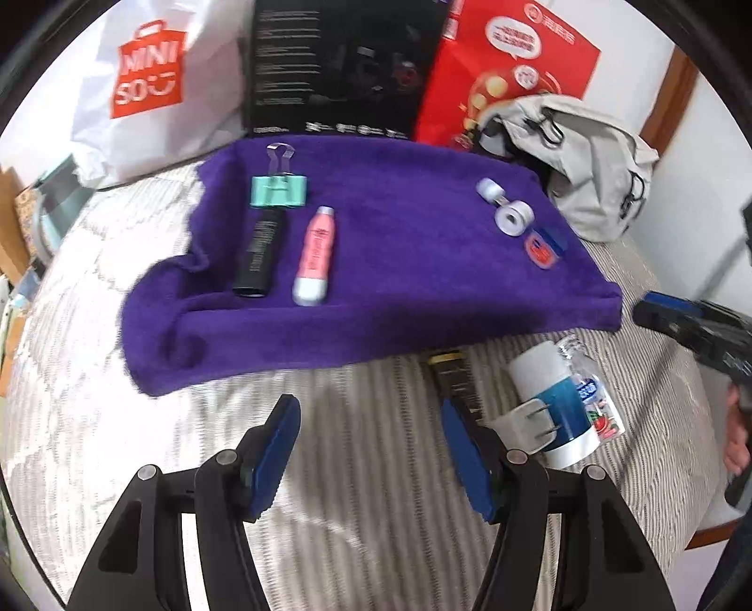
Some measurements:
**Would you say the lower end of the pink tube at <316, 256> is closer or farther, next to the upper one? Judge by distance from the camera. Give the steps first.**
Ends: lower <307, 306>; upper <326, 206>
Axis, upper to lower (right, down, forward): (0.00, 0.83, -0.56)
Result: closer

